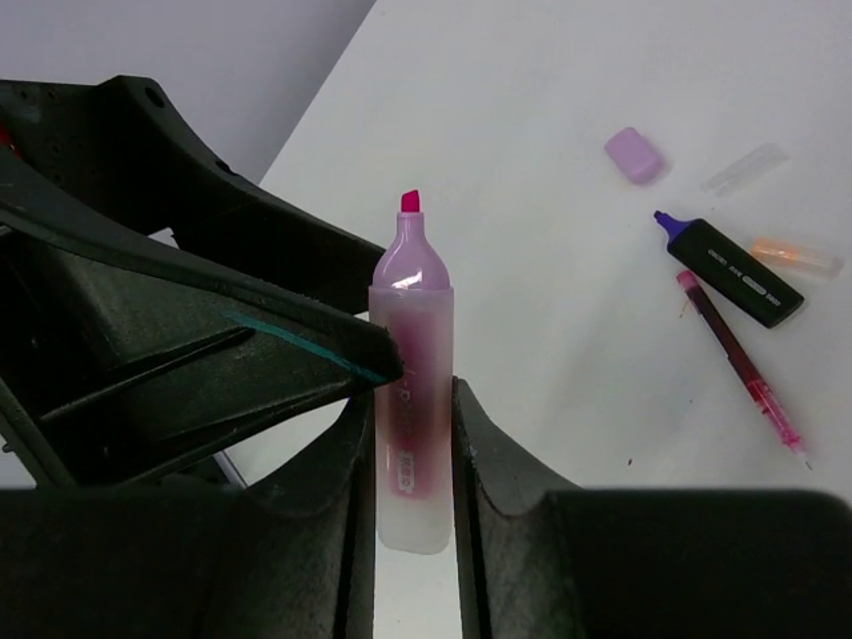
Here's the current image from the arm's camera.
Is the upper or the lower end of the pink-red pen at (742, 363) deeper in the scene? Upper
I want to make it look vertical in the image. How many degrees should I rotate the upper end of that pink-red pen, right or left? Turn it right by 33°
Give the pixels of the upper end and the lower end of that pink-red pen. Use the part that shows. (682, 272) and (810, 468)
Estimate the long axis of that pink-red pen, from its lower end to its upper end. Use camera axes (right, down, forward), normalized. [-0.24, -0.81, 0.53]
